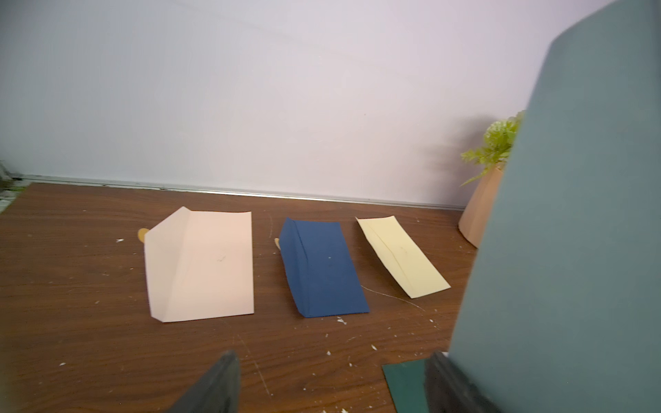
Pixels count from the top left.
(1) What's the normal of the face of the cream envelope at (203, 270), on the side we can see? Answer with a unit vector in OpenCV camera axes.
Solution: (0.26, -0.80, -0.54)
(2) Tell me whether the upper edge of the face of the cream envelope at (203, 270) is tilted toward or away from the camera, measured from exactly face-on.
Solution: away from the camera
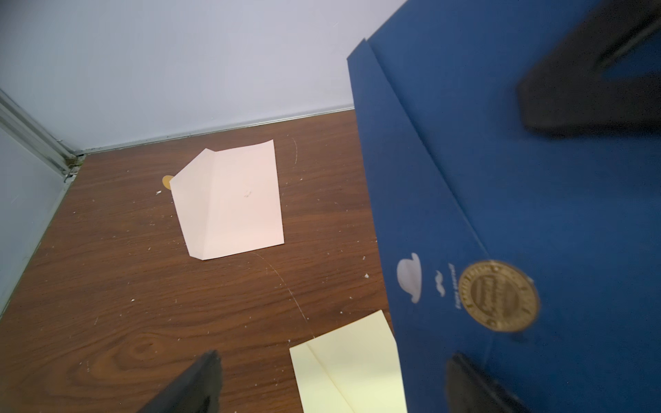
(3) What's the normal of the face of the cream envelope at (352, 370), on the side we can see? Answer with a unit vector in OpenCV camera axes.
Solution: (-0.03, -0.61, -0.79)
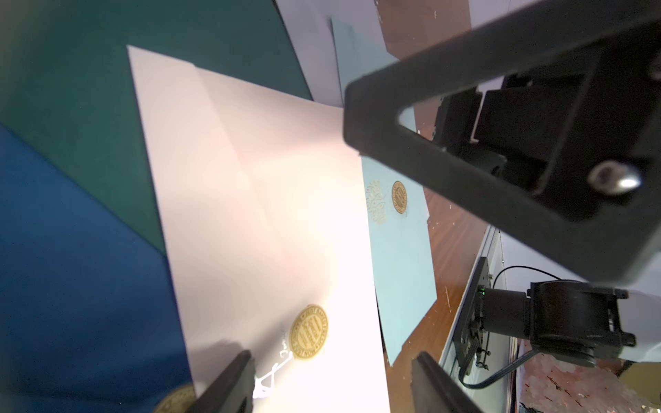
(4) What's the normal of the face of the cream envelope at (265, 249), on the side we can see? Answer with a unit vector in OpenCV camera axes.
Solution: (0.71, -0.07, -0.70)
